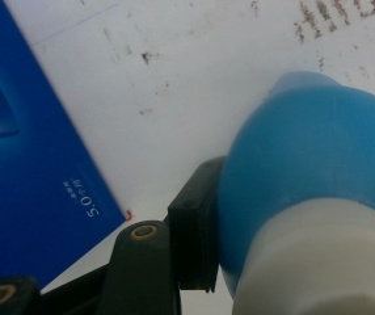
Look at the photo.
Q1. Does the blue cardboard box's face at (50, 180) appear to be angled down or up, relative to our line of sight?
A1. up

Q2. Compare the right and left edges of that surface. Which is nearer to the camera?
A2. the left edge

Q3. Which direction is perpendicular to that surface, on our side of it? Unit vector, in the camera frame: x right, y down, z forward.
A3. (0.85, -0.32, -0.41)

